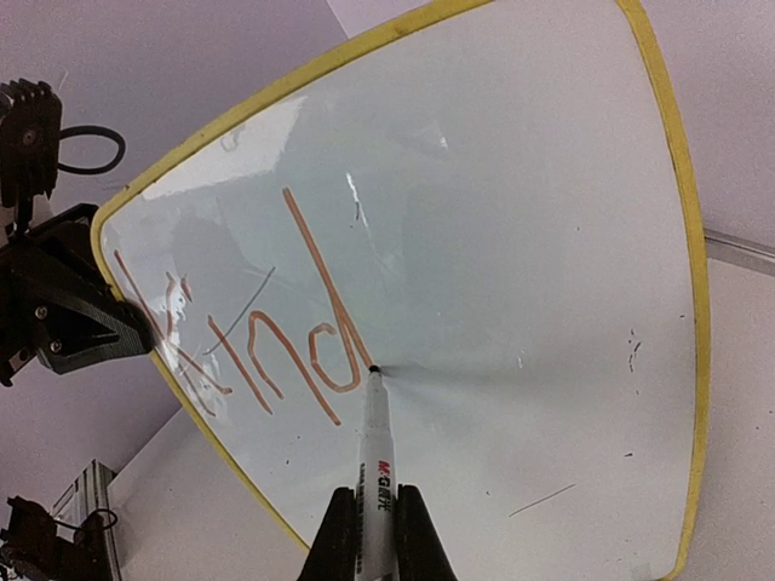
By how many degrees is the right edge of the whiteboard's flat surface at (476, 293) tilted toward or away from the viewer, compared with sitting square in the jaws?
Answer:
Toward by 13°.
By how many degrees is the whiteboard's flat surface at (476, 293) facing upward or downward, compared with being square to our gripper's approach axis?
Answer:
Down by 1°.
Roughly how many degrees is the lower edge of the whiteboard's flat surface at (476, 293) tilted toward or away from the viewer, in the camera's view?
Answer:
Away by 27°.
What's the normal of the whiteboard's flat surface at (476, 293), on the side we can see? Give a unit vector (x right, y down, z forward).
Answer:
[-0.21, 0.44, -0.87]
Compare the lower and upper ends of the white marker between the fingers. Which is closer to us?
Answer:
Lower.
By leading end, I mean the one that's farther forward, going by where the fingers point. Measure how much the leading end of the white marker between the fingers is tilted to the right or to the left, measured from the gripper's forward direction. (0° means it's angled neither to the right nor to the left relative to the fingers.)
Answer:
0°.
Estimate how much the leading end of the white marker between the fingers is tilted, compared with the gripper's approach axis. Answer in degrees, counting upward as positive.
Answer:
-7
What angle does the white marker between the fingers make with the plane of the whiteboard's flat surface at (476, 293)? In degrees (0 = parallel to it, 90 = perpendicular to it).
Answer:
75°.
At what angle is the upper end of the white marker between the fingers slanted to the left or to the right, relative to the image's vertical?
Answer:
0°.
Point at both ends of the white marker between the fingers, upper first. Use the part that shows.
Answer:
(376, 366) and (375, 580)
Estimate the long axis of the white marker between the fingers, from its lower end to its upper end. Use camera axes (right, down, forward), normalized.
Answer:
[-0.02, -0.33, 0.94]
